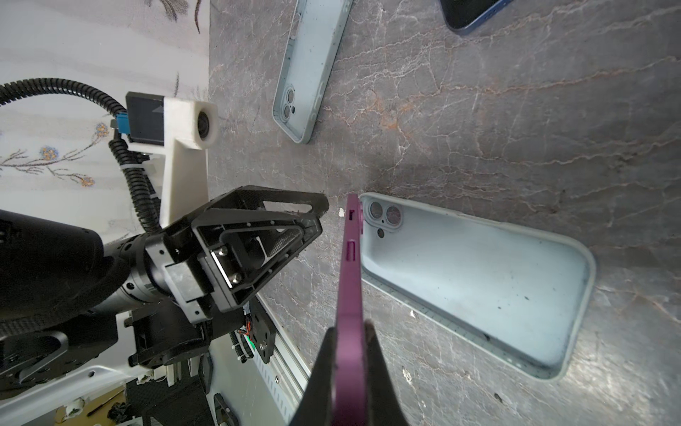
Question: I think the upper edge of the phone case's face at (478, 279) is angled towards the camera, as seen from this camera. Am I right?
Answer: Yes.

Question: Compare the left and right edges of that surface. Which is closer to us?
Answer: The right edge.

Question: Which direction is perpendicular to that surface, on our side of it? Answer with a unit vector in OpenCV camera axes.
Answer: (-0.74, 0.11, -0.66)

